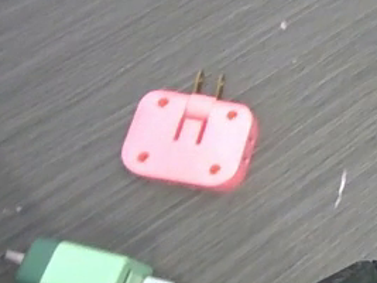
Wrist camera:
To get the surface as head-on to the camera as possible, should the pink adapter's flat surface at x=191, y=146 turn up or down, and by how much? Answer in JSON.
{"turn": "down", "degrees": 20}
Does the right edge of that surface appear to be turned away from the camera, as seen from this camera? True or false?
False.
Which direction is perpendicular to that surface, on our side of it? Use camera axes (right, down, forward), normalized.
[-0.32, -0.33, -0.89]
